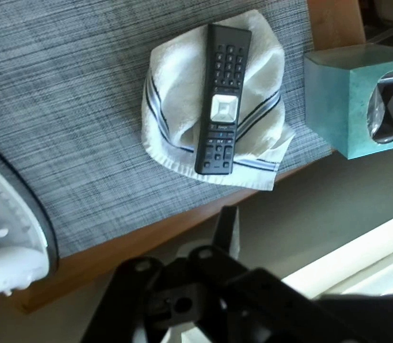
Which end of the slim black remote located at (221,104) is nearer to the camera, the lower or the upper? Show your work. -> Ends: upper (228,26); lower (215,175)
Axis, lower to upper (right, down, forward): [0.06, -0.91, -0.42]
Result: upper
